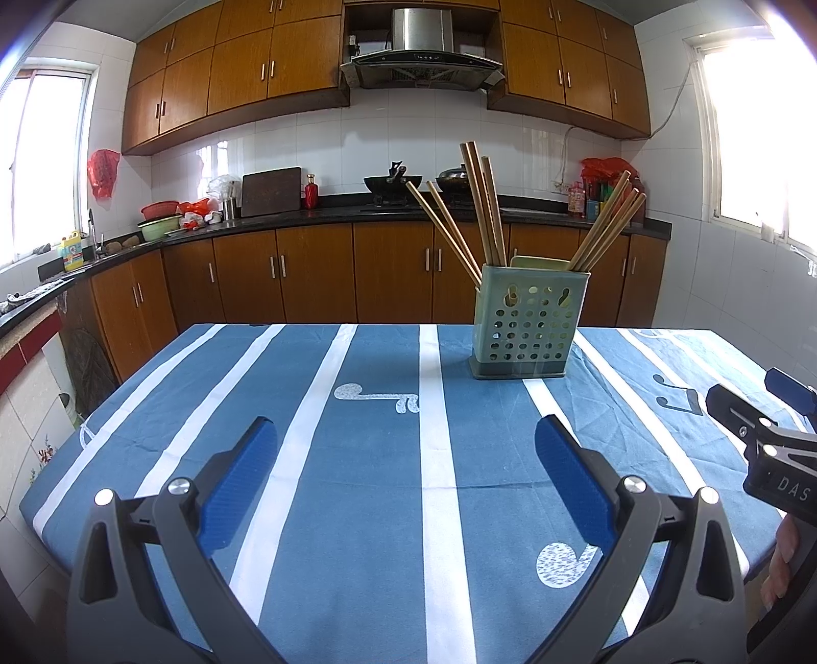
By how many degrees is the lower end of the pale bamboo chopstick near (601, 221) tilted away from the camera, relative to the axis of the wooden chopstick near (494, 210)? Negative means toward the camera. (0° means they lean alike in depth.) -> -12
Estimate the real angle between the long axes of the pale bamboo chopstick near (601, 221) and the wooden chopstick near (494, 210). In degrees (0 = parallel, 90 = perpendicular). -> 34 deg
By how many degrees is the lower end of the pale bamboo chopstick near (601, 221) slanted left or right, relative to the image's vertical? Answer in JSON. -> {"direction": "left", "degrees": 30}
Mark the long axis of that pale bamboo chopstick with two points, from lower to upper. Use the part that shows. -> (570, 271) and (628, 170)
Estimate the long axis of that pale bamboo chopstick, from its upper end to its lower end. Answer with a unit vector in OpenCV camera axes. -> (-0.31, 0.72, 0.62)
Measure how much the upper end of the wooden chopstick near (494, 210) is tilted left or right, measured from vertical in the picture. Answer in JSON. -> {"direction": "left", "degrees": 10}
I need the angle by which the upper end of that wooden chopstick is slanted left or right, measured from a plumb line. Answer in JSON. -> {"direction": "left", "degrees": 13}
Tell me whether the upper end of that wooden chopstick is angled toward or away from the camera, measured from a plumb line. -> Toward
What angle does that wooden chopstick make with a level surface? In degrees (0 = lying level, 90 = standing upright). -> 73 deg
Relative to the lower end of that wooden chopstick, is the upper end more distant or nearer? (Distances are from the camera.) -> Nearer
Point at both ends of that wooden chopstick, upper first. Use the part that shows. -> (483, 155) and (503, 266)
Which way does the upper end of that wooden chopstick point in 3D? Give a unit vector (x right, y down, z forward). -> (-0.25, -0.82, -0.52)
